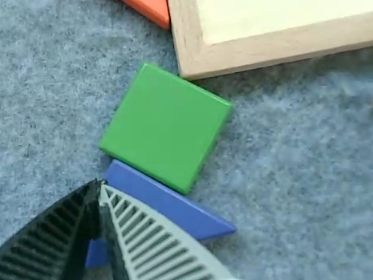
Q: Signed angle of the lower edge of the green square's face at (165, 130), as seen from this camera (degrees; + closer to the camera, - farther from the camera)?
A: 6
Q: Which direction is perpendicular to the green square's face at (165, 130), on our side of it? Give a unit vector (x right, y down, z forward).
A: (0.07, -0.08, -0.99)
